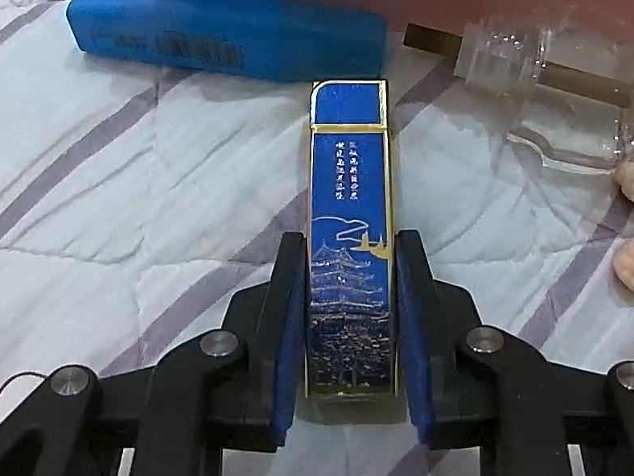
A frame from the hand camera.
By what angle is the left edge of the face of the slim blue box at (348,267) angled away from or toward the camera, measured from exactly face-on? away from the camera by 3°
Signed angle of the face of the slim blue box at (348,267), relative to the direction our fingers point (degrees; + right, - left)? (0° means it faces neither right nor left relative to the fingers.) -6
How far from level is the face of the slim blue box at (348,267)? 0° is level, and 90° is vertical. 6°
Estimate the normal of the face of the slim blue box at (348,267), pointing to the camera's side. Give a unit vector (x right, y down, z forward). [-0.11, -0.17, -0.98]
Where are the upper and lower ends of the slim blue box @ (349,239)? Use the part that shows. (348,79) and (349,399)
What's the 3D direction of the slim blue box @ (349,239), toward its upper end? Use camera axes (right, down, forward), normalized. [0.02, -0.98, 0.18]
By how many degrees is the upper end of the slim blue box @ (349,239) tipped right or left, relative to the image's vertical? 0°
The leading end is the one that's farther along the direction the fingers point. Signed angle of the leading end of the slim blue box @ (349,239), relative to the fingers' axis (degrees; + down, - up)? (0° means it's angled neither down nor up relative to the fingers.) -51
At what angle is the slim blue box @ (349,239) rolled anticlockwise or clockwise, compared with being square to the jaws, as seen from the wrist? 0°
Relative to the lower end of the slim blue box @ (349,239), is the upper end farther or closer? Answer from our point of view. farther
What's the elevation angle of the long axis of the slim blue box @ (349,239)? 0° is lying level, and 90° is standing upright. 5°
